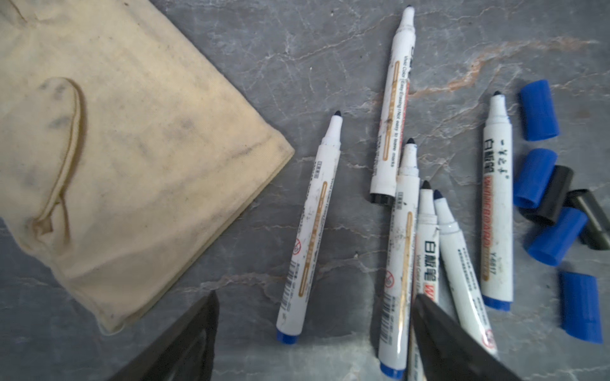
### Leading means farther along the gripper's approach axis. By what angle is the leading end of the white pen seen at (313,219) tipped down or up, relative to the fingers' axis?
Up by 59°

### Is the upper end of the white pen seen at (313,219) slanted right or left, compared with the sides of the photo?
Right

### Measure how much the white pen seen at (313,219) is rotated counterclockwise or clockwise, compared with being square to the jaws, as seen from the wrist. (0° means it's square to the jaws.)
Clockwise by 16°

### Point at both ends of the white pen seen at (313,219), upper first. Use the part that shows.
(338,111) and (285,343)

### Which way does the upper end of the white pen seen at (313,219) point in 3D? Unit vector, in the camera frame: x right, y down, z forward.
(0.24, -0.97, 0.05)

